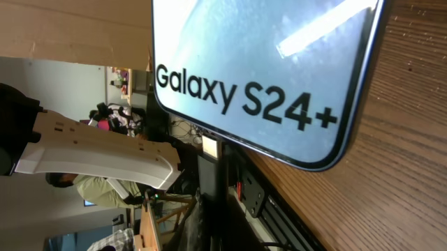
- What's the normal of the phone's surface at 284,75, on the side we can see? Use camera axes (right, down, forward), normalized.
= x=-0.63, y=0.11, z=-0.77
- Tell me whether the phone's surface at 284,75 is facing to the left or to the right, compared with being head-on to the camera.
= Left.
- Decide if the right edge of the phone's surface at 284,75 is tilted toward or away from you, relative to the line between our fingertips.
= Toward.
